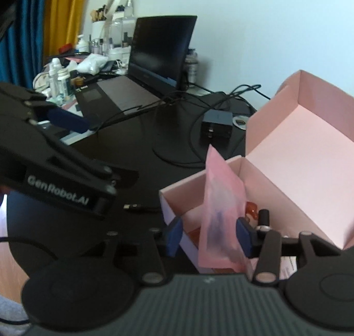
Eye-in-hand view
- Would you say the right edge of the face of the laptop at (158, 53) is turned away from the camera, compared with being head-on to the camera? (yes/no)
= no
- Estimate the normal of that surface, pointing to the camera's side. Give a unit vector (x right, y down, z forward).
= x=-0.80, y=0.25, z=-0.54
